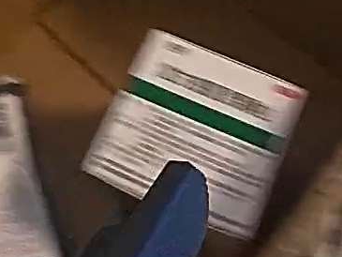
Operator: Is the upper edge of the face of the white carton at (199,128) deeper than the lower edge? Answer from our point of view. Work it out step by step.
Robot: Normal (right, down, forward): [-0.04, -0.33, -0.94]
Result: yep
